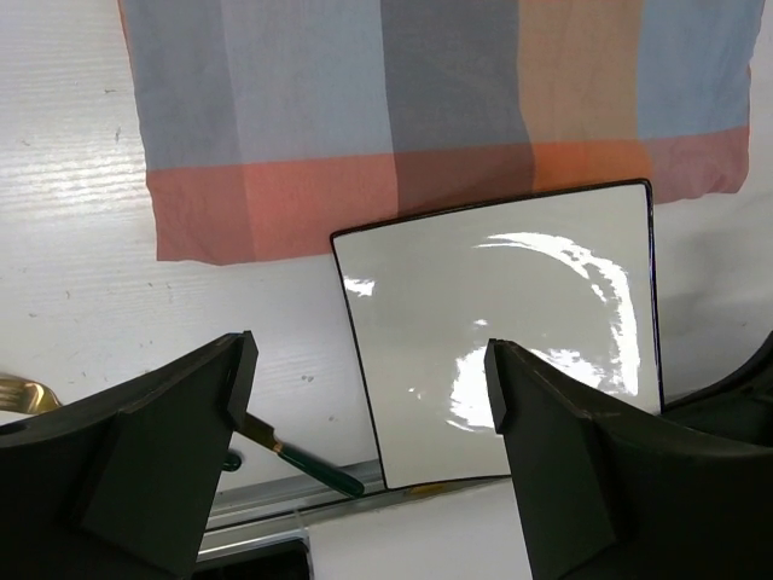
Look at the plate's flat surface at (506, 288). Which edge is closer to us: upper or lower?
upper
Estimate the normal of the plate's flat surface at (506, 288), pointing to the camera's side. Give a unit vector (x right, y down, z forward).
[-0.14, 0.38, -0.91]
